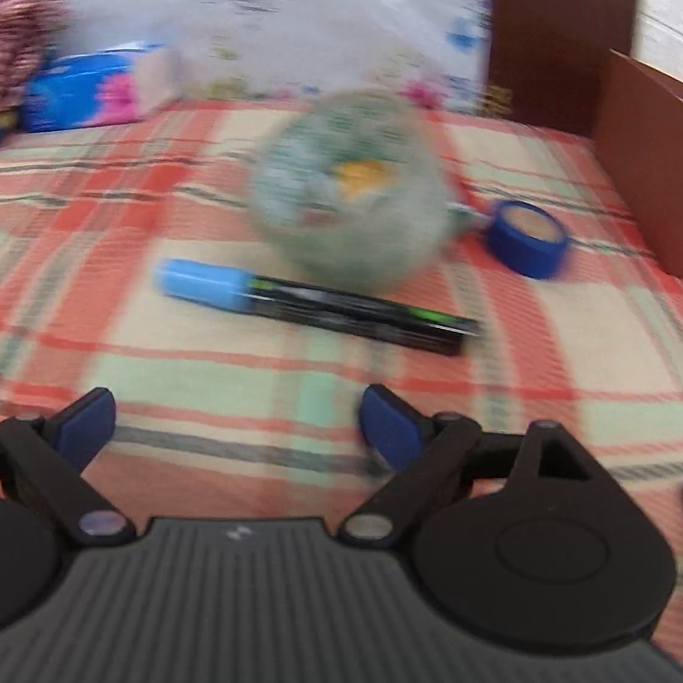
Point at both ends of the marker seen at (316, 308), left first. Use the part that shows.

(155, 274) and (476, 341)

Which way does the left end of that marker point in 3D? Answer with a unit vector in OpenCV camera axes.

x=-0.98, y=-0.21, z=0.01

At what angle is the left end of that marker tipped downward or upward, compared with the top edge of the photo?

12° up.

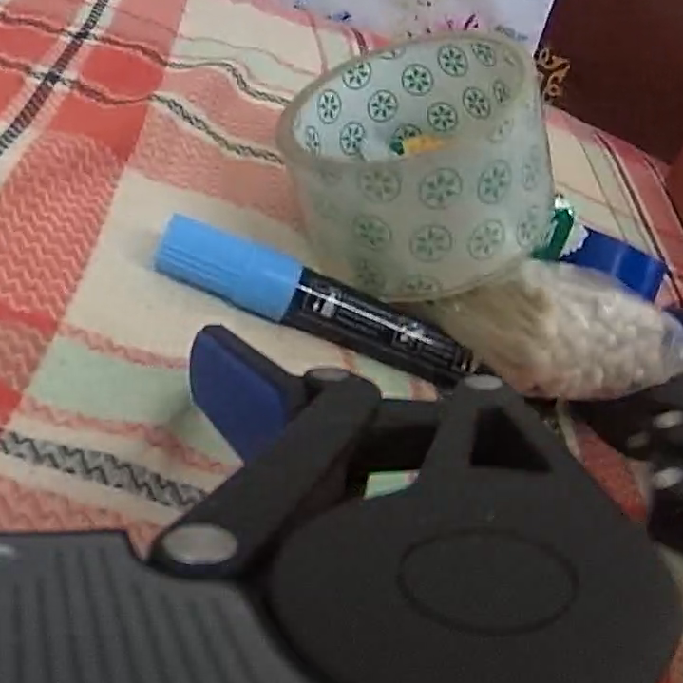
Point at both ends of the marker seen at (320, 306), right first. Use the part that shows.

(475, 376) and (162, 237)

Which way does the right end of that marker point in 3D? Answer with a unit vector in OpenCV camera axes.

x=0.88, y=0.39, z=0.25

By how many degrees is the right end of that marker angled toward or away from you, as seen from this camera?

13° away.

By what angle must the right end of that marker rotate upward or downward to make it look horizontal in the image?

Turn it 24° up.

